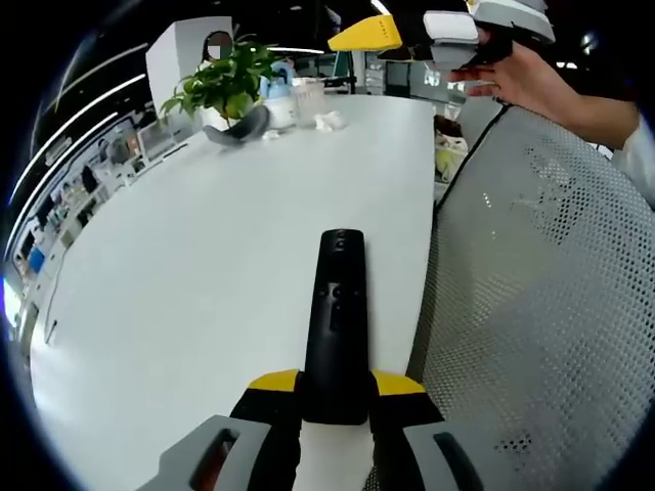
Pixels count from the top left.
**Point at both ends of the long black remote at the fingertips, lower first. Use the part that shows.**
(332, 424) and (344, 229)

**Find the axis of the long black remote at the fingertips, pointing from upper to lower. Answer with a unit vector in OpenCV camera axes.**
[-0.09, 0.79, -0.61]

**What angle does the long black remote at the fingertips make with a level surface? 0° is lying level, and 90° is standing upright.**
6 deg

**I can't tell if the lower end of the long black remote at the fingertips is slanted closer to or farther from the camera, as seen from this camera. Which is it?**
Closer to the camera

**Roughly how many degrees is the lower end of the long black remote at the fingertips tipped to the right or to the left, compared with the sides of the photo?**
3 deg to the left

